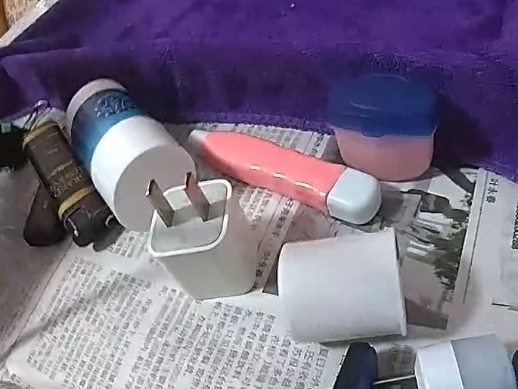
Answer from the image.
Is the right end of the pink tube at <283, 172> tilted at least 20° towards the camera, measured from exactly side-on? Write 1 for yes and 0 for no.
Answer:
1
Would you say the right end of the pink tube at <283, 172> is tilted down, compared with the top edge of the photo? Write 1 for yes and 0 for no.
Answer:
1
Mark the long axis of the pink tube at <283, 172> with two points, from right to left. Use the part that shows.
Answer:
<379, 208> and <187, 137>
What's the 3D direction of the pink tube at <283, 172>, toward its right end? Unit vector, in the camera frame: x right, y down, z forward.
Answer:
x=0.75, y=0.31, z=-0.58
